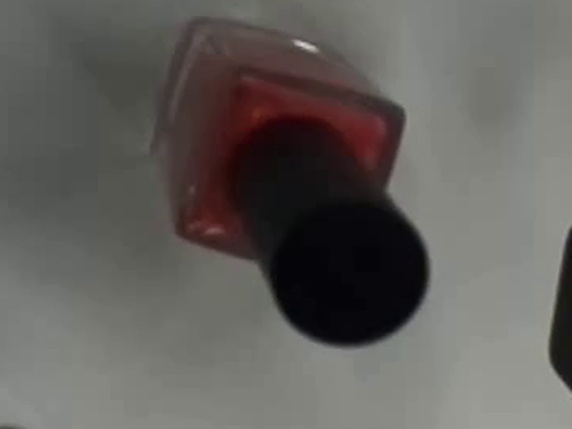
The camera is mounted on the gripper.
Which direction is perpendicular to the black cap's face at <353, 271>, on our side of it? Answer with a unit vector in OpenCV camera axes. (0.11, 0.25, -0.96)
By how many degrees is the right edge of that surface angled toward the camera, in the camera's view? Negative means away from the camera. -10
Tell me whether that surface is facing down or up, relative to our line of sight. down
